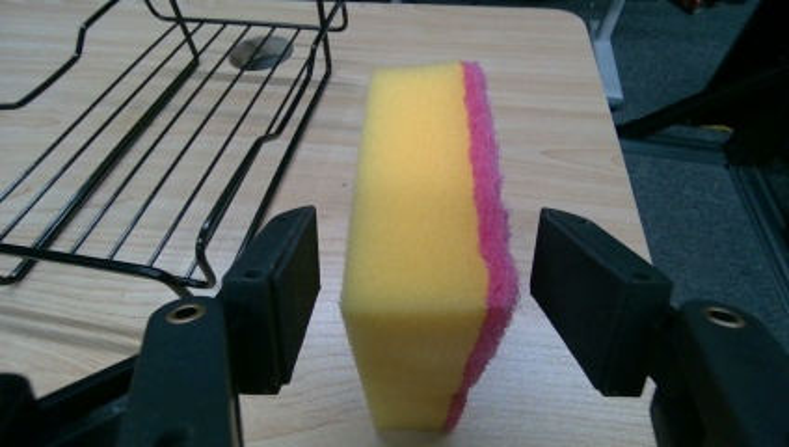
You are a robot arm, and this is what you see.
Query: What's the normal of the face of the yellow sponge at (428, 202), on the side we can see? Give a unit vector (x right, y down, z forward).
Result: (-0.05, -0.59, -0.80)
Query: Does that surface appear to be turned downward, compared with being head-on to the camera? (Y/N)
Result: N
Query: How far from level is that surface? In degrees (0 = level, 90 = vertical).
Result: 1°.
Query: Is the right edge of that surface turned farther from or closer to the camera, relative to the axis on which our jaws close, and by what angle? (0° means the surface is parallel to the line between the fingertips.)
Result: 4° closer.
